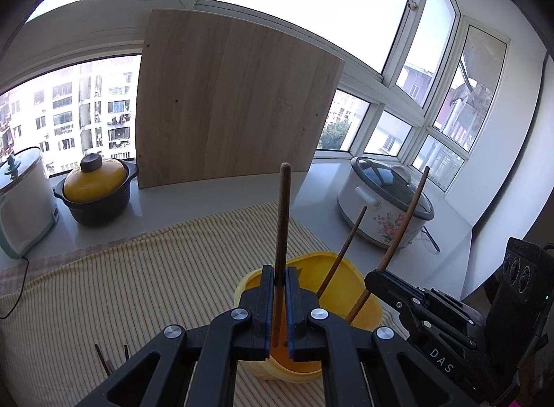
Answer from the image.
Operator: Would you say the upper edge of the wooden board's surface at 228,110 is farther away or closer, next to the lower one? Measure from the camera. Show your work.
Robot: Normal (right, down, forward): [0.56, 0.57, -0.60]
Result: Closer
